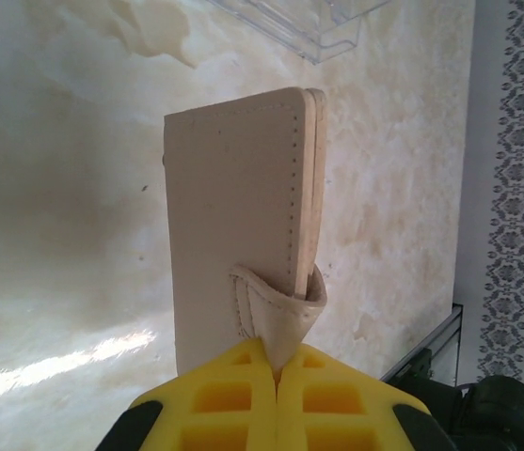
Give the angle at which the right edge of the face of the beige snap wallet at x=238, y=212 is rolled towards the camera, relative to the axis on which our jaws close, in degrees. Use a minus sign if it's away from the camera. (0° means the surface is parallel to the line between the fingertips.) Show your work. Normal (right, down, forward): (-0.75, 0.15, -0.64)
Line between the fingertips: (1.00, 0.01, -0.04)
Result: 47
